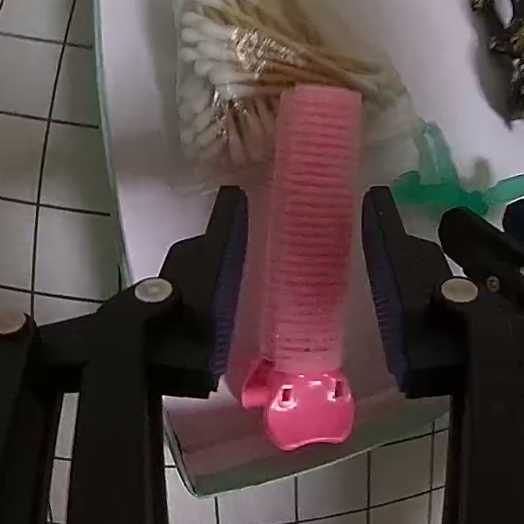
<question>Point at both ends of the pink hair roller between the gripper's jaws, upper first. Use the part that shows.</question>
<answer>(327, 85) and (289, 451)</answer>
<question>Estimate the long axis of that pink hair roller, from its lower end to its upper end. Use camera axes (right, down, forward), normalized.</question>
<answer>x=0.11, y=-0.99, z=-0.04</answer>
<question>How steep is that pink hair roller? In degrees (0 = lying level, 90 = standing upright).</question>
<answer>5 degrees</answer>
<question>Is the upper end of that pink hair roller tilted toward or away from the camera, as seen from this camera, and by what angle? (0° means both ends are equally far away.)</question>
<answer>Toward by 3 degrees</answer>
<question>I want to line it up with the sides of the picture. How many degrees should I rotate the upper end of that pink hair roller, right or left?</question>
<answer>Turn it left by 6 degrees</answer>
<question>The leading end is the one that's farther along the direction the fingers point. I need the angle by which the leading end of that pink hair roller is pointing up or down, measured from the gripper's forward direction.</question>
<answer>Up by 55 degrees</answer>
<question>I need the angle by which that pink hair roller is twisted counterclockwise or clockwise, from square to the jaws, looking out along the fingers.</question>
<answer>Clockwise by 7 degrees</answer>
